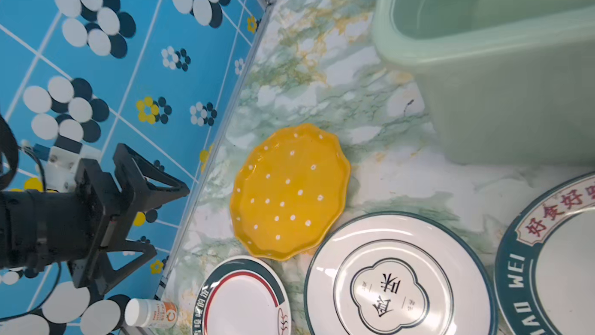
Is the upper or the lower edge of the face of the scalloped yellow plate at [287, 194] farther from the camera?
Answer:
The upper edge
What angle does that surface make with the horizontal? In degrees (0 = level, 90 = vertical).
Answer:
1°
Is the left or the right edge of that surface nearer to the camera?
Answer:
The right edge
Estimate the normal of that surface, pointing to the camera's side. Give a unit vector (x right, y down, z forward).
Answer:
(-0.47, -0.41, -0.78)
